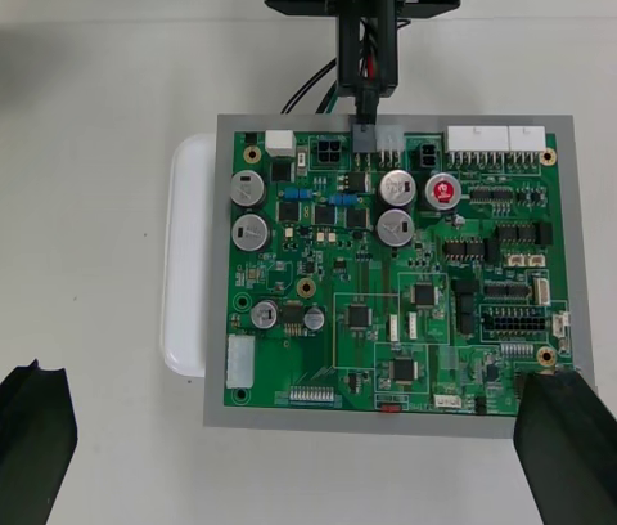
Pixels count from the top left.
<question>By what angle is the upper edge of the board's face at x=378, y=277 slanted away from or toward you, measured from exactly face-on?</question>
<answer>Toward me by 5 degrees.</answer>
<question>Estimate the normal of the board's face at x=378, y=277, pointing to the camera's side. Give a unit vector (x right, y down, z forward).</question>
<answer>(-0.05, 0.06, -1.00)</answer>
